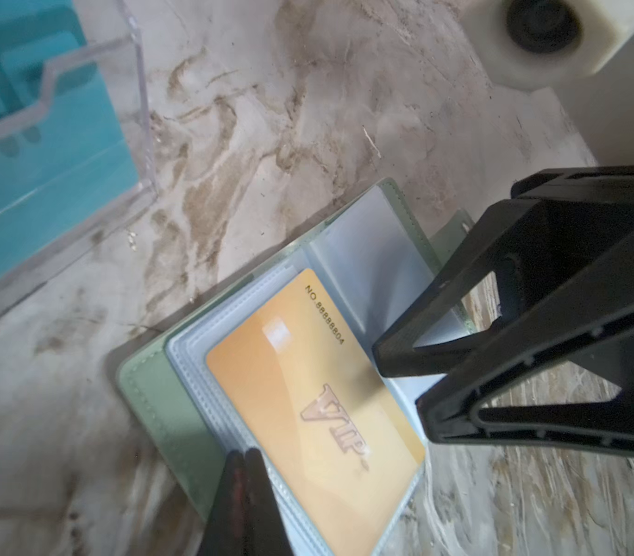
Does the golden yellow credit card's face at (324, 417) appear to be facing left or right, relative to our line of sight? Right.
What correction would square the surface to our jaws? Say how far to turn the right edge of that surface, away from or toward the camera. Turn it 23° toward the camera.
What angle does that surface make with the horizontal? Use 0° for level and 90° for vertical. 2°.
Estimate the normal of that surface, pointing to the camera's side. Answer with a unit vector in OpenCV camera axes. [0.60, -0.28, -0.75]
